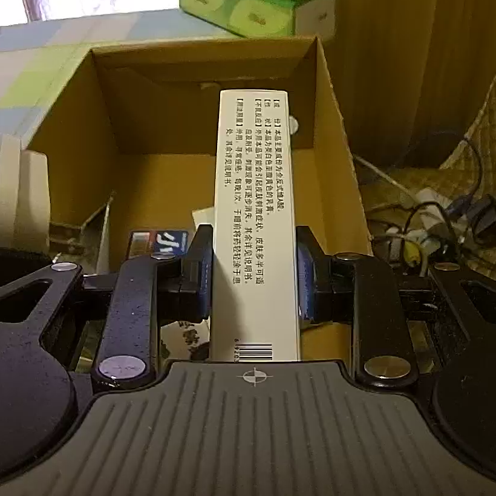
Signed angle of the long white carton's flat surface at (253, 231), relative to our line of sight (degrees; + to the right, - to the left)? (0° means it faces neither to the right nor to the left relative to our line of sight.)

-2

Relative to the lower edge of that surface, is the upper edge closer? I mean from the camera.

nope

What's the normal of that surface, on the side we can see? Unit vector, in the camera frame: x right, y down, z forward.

x=-0.04, y=-0.38, z=-0.92

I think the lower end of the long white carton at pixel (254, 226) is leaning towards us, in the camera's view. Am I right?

yep

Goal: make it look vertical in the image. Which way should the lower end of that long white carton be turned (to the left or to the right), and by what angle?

turn it left by 1 degree

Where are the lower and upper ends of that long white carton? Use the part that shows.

(256, 362) and (252, 89)

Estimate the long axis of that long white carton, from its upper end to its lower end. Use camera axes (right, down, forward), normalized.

x=0.01, y=0.92, z=-0.38

